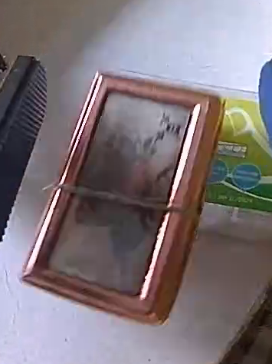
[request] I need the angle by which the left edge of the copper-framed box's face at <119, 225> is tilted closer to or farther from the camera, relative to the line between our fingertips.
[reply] Farther from the camera by 9°
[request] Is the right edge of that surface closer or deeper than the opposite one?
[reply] Closer
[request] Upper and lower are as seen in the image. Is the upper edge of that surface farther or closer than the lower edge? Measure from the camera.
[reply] Closer
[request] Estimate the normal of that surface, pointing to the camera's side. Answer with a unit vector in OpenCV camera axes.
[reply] [-0.19, 0.25, -0.95]
